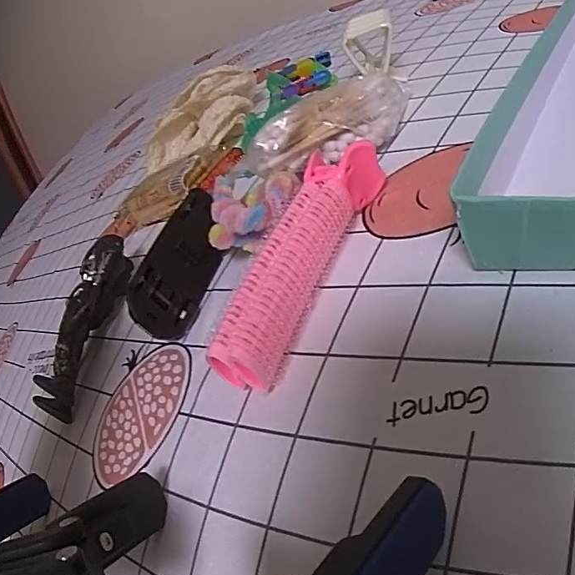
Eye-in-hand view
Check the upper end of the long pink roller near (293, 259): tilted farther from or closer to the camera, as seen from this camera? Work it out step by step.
Ends: upper (369, 141); lower (232, 384)
Axis, lower to upper (right, down, forward): [0.43, -0.75, 0.50]
Result: farther

